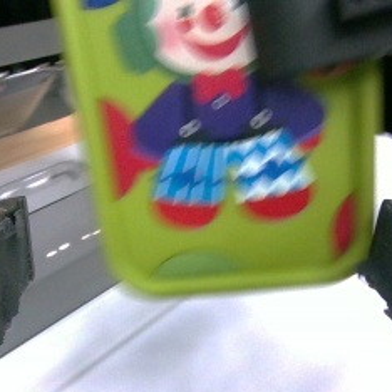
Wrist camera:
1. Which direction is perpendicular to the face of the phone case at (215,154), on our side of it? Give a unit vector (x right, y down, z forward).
x=-0.01, y=0.21, z=-0.98
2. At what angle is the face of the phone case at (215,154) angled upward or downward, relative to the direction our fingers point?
Up by 5°
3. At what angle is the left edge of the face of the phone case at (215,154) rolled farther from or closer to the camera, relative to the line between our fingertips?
Farther by 5°
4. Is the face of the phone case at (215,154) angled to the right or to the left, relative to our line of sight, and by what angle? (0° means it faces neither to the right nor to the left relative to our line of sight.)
Right by 3°
